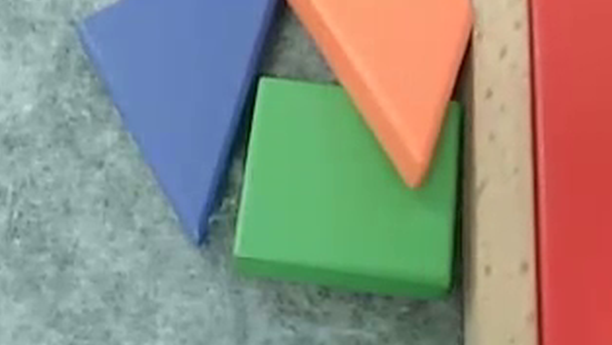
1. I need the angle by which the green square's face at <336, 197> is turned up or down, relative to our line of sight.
22° up
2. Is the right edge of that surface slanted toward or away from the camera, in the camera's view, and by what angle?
8° away from the camera
